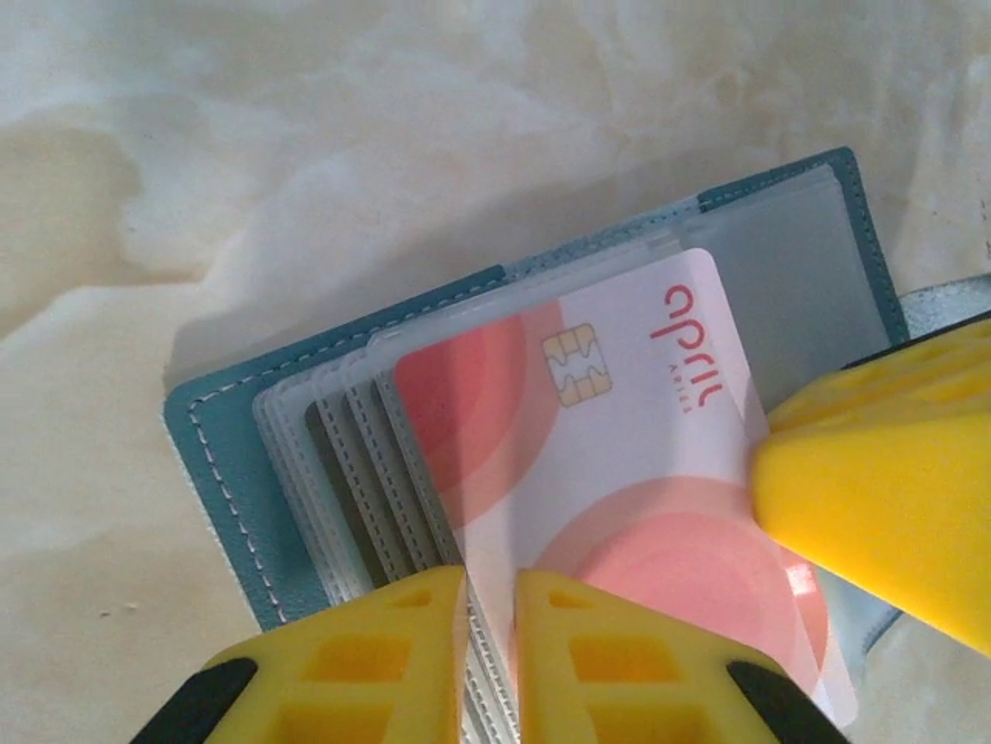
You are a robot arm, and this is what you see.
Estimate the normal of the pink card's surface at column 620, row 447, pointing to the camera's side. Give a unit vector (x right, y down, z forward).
[0.18, 0.00, -0.98]
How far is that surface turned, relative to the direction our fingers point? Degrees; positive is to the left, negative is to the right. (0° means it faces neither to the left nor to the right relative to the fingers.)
-11
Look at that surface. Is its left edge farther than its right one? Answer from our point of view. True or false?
False.
